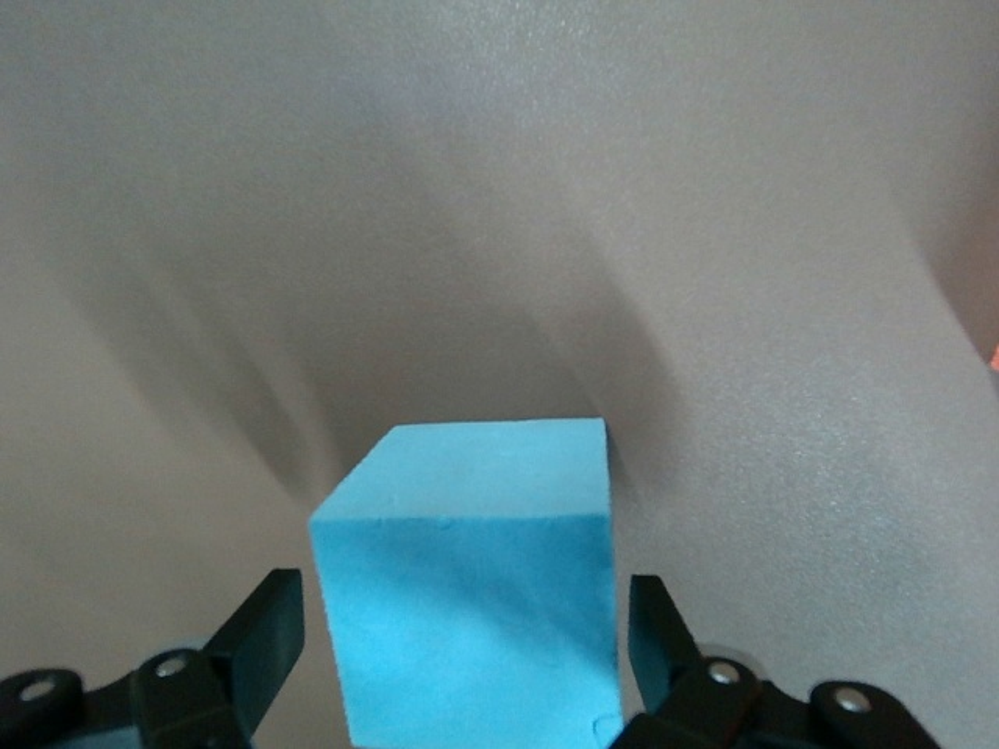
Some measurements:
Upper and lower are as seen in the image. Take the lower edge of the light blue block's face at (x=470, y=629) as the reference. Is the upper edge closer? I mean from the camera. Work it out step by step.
Normal (right, down, forward): (-0.15, 0.24, -0.96)
Result: yes
